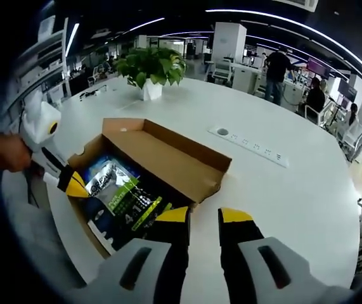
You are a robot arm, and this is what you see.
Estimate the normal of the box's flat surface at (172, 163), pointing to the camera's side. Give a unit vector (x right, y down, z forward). x=0.28, y=-0.90, z=-0.32
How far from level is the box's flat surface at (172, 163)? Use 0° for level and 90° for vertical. 30°
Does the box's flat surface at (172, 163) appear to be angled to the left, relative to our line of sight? no
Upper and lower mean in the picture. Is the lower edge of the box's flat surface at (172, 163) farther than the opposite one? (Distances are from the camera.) no
